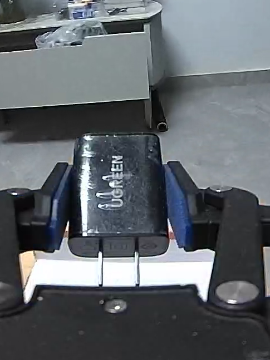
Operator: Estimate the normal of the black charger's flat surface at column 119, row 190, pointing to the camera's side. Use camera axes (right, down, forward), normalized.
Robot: (0.01, -0.62, -0.78)
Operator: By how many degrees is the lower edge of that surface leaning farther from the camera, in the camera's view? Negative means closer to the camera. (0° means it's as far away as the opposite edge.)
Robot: -37
